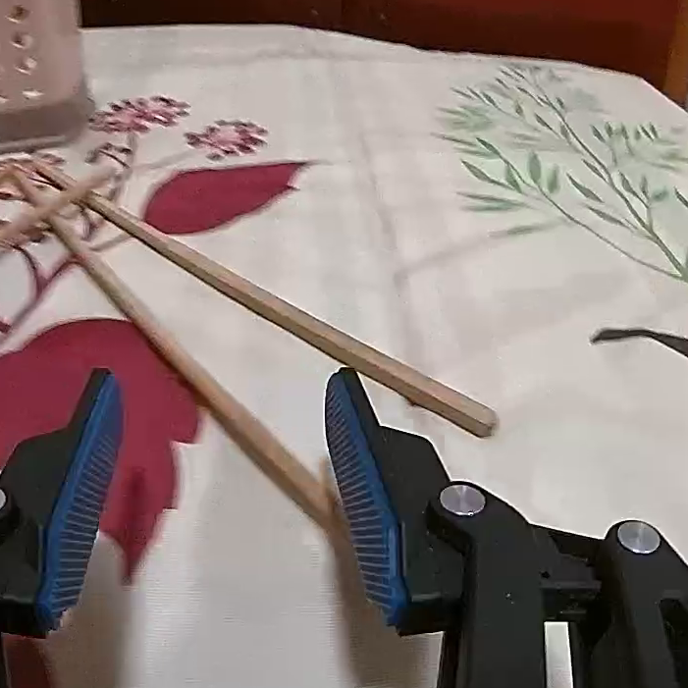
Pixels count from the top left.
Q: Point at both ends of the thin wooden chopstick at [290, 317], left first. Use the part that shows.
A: [87, 200] and [494, 429]
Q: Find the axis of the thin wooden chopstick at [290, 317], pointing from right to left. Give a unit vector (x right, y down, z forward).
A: x=-0.79, y=-0.44, z=0.41
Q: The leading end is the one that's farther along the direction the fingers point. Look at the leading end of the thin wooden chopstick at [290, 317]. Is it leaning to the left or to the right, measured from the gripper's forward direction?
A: left
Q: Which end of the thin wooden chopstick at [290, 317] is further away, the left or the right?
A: left
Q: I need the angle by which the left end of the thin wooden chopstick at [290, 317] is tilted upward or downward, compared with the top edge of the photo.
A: up by 29 degrees
